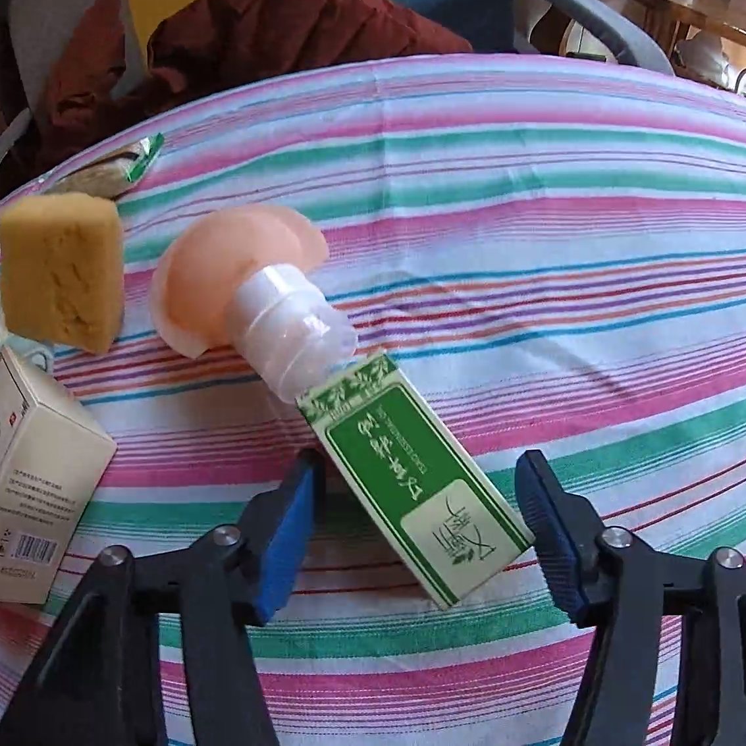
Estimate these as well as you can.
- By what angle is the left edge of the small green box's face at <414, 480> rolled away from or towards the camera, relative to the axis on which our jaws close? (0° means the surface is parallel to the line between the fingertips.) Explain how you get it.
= Normal (right, down, forward): (-0.16, -0.41, -0.90)
Line between the fingertips: (0.99, 0.01, -0.11)
Result: 4° away.
